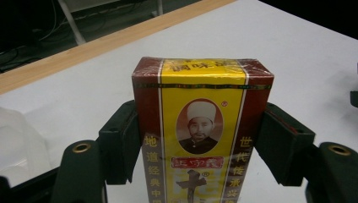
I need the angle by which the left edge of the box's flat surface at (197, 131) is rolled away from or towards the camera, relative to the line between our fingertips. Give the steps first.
Normal (right, down, forward): x=0.00, y=0.43, z=-0.90
Line between the fingertips: x=1.00, y=0.00, z=0.00
Result: 0°
